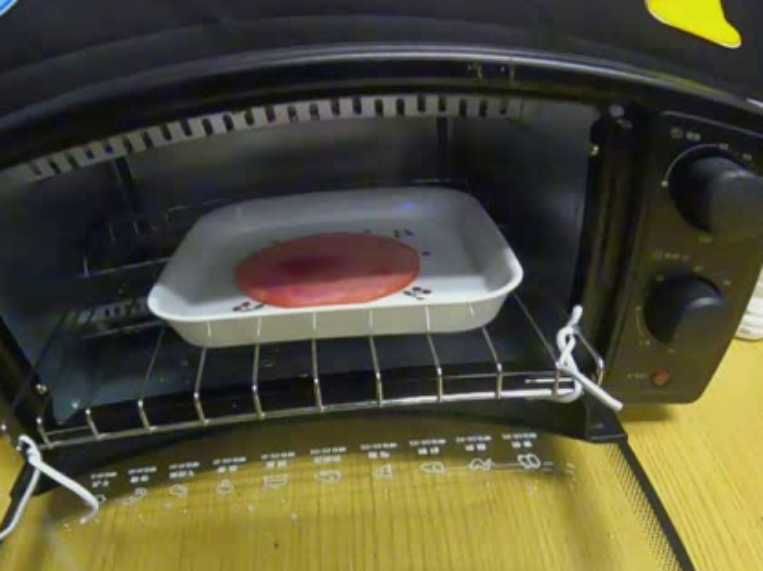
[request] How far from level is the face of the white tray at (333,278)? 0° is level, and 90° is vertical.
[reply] 0 degrees
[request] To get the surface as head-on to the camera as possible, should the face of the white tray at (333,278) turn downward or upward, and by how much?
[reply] Turn it 59 degrees down
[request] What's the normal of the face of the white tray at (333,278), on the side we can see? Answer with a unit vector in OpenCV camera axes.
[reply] (-0.04, -0.85, -0.53)
